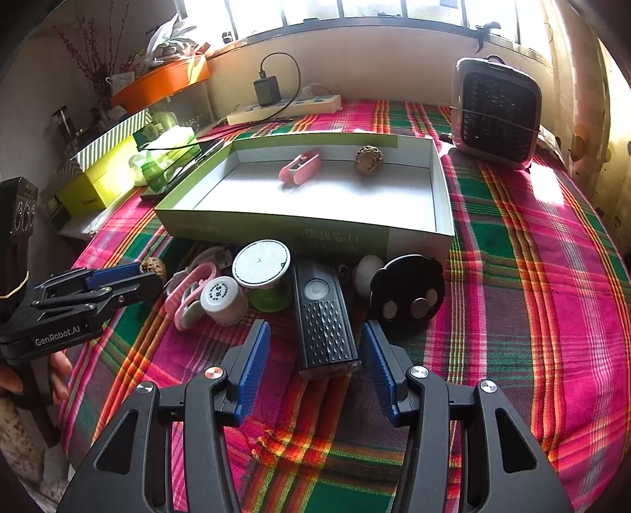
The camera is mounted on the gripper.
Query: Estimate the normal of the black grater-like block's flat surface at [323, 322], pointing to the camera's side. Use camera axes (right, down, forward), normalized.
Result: x=-0.08, y=-0.71, z=-0.70
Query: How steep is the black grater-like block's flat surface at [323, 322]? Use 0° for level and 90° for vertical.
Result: 5°
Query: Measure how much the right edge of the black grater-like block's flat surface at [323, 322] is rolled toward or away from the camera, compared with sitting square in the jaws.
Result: toward by 5°
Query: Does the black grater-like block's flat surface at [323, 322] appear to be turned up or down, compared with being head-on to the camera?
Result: up
